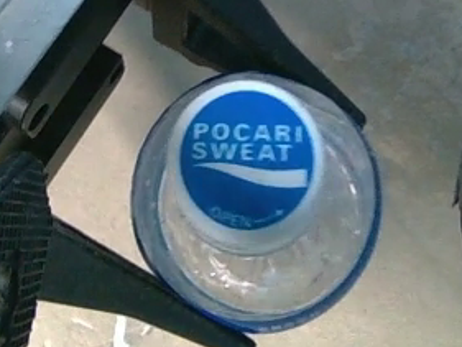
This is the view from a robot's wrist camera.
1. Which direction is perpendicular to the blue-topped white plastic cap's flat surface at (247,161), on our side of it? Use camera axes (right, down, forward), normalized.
[-0.04, -0.11, -0.99]
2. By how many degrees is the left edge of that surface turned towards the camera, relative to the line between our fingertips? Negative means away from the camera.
0
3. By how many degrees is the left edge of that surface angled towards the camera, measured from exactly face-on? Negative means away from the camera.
-1
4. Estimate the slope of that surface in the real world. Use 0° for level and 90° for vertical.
6°
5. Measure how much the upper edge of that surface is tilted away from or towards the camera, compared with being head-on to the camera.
Away by 7°
